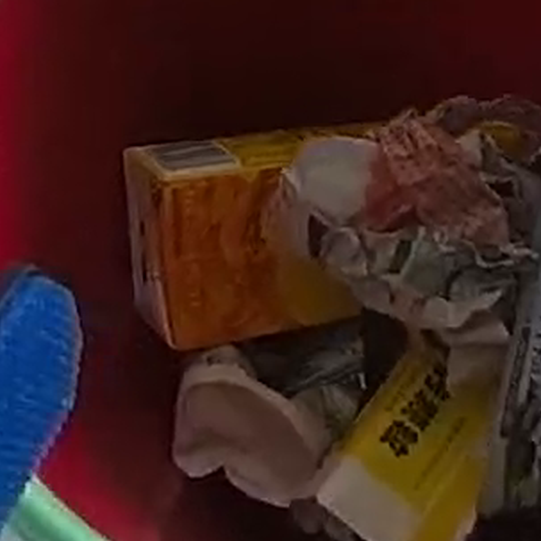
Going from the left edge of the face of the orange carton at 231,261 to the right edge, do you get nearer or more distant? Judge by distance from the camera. more distant
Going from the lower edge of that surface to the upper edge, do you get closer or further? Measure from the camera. closer
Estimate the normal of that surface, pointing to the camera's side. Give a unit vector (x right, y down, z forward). x=0.35, y=0.36, z=-0.86
